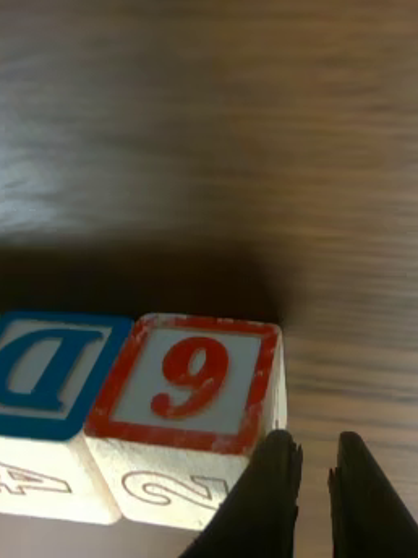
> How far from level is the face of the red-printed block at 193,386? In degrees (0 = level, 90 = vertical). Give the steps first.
Normal (right, down, forward): [-0.19, -0.67, -0.72]
Up: [-0.25, 0.65, -0.71]
Result: 83°
